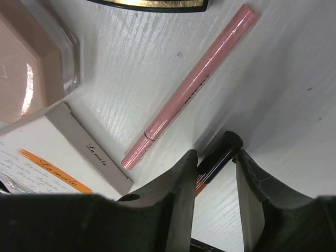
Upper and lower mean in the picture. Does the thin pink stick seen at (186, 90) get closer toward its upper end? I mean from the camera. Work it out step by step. Ends: upper (251, 9); lower (124, 168)
Axis, lower to upper (right, down, forward): x=0.50, y=-0.62, z=-0.60
Result: Yes.
